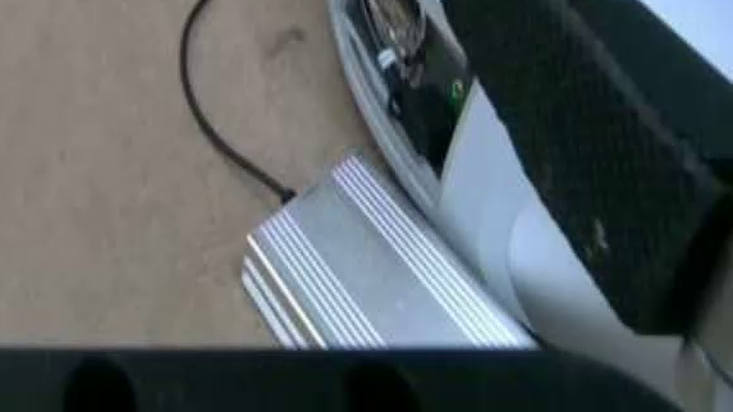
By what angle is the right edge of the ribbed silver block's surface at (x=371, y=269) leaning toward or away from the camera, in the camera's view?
16° away

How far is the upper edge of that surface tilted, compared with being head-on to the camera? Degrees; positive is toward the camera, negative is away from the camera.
-37

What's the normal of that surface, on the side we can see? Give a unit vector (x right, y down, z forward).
x=0.22, y=-0.63, z=-0.74

